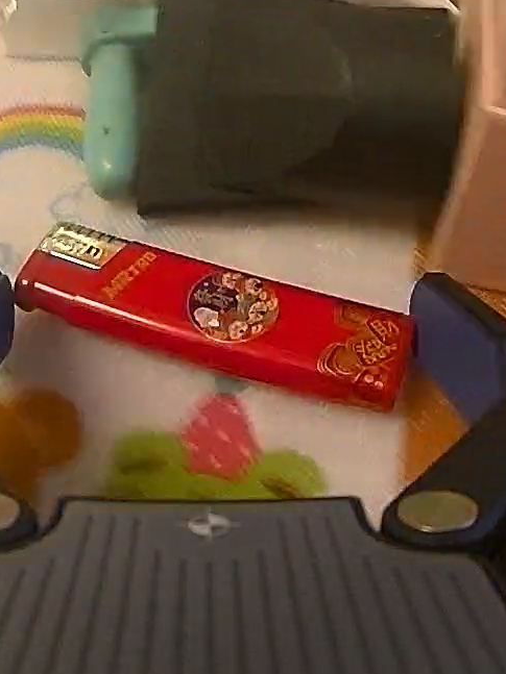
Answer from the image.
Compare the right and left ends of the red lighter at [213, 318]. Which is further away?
Left
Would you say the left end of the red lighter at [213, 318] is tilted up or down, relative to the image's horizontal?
Up
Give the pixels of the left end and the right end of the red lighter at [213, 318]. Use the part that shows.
[24, 253] and [405, 374]
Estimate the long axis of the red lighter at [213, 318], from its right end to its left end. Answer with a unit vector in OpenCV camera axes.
x=-0.94, y=-0.30, z=0.15
